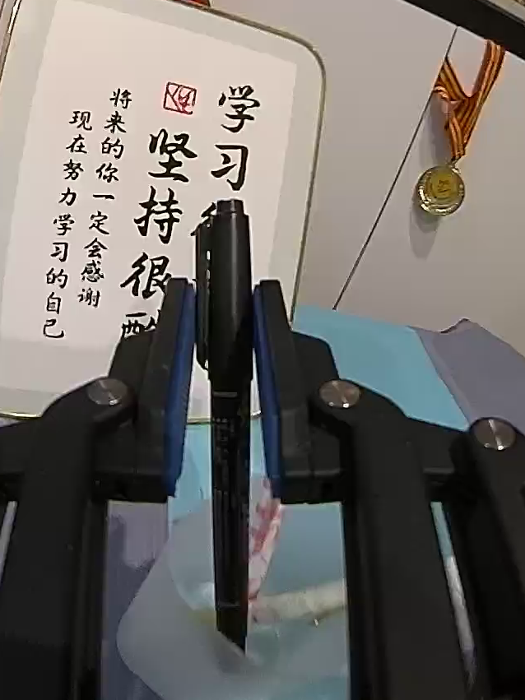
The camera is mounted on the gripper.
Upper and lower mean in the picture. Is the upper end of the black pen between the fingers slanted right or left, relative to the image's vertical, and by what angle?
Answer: left by 1 degree
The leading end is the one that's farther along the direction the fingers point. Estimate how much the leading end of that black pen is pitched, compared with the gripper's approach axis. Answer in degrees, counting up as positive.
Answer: 53
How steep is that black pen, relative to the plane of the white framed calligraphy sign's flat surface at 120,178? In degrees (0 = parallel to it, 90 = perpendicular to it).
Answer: 19 degrees
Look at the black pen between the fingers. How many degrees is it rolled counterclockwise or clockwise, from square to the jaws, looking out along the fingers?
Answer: counterclockwise by 1 degree
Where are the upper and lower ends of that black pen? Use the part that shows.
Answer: 228,199 and 232,649
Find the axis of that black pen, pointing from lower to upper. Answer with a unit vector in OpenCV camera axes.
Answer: [-0.02, -1.00, 0.02]
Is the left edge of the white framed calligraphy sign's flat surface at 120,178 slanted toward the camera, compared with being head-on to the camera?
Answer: yes
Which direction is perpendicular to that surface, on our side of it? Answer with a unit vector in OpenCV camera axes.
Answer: [0.49, 0.29, -0.82]
